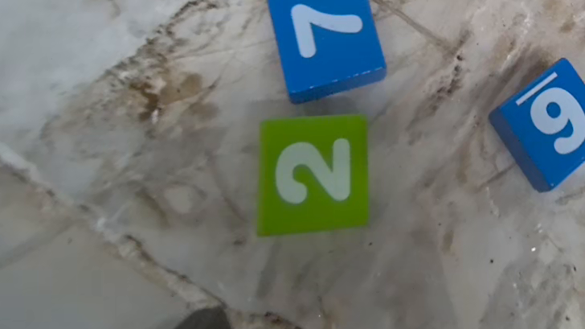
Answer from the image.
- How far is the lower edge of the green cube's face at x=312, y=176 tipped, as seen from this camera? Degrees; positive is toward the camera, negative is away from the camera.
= 5
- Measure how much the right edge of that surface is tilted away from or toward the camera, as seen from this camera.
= 4° toward.
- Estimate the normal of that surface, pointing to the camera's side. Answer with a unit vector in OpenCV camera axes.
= x=-0.11, y=-0.11, z=-0.99
